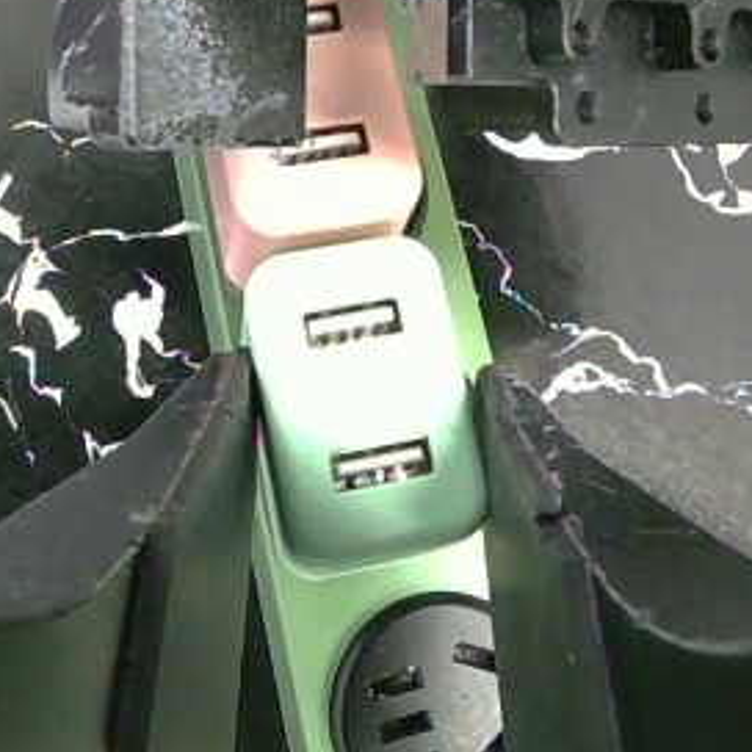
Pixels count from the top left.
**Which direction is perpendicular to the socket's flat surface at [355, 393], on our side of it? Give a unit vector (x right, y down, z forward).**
(0.09, -0.19, -0.98)

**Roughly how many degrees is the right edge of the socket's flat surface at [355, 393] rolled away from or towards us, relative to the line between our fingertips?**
6 degrees away

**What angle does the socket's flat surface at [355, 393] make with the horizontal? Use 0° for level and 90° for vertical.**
5 degrees

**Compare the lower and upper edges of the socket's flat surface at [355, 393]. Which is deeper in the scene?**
upper

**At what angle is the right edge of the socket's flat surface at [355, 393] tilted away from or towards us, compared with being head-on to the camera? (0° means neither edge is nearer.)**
4 degrees away

